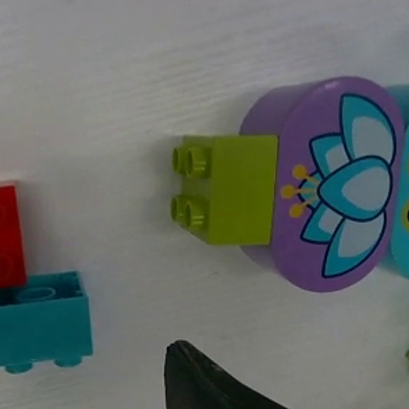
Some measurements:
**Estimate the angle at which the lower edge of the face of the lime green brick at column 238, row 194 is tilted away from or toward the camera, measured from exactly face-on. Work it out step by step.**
Normal (right, down, forward): x=0.29, y=0.14, z=-0.95
Result: away by 8°

